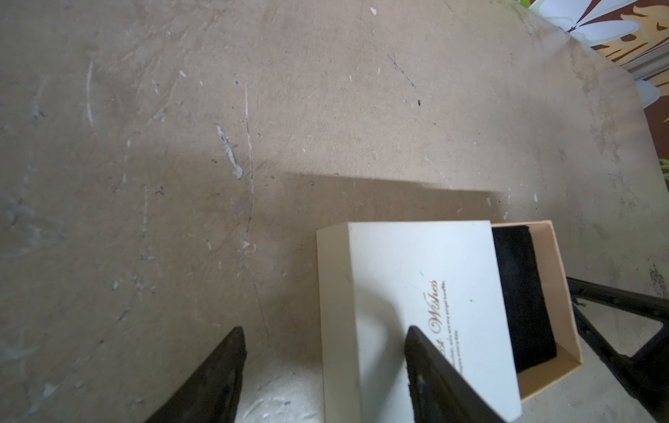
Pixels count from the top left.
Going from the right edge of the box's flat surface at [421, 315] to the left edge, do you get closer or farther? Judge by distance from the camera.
Closer

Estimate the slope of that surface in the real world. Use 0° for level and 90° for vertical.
0 deg

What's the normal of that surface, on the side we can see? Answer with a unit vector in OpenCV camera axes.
x=0.43, y=-0.17, z=-0.89

